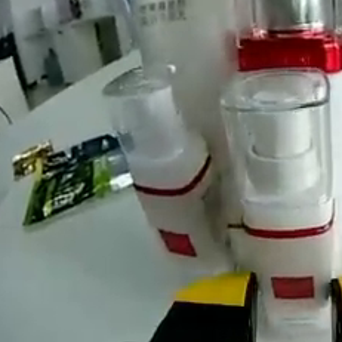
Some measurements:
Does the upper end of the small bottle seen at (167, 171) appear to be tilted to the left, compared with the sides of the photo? yes
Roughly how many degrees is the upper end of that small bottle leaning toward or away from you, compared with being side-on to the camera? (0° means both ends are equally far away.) toward by 24°
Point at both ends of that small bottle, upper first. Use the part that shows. (137, 68) and (207, 271)
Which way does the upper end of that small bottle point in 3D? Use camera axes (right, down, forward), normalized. x=-0.30, y=-0.88, z=-0.37
